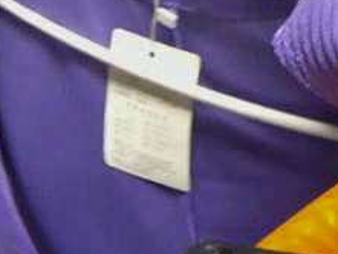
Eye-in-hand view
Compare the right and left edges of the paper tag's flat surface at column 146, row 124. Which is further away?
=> left
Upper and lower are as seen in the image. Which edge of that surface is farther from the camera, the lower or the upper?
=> lower
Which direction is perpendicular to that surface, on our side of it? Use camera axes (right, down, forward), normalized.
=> x=-0.43, y=0.38, z=-0.82
